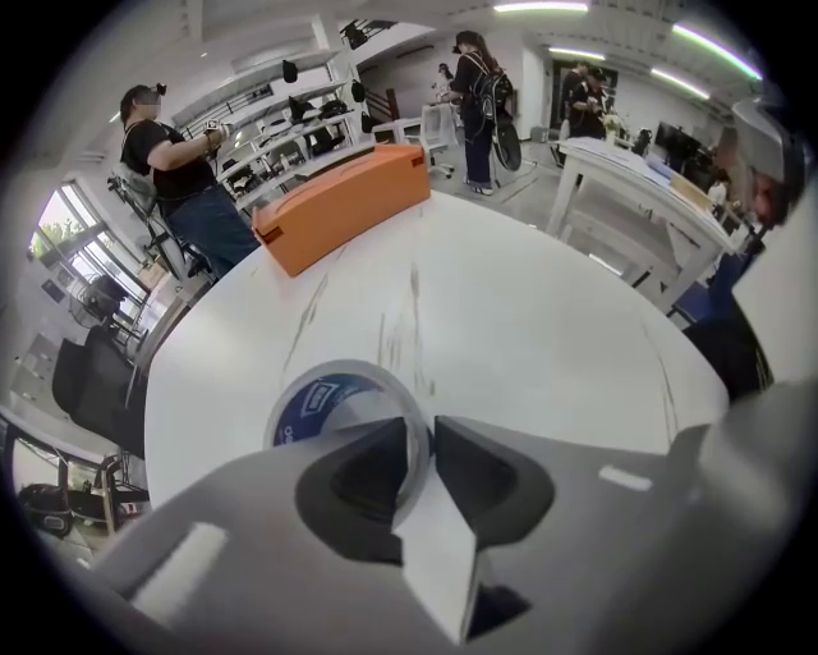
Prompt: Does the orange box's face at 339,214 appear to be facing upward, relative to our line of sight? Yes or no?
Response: No.

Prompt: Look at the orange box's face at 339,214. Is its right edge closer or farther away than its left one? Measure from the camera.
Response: Farther away.

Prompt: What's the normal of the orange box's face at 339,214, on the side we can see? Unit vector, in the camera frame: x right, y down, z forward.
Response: (0.59, 0.60, -0.54)

